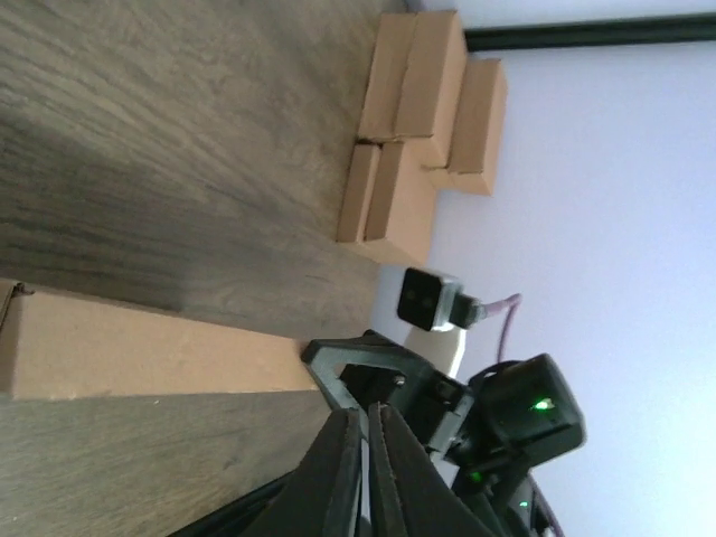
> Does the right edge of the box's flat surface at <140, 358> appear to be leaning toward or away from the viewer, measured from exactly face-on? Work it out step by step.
Normal (right, down, forward): (0.93, -0.16, -0.33)
Result: Away
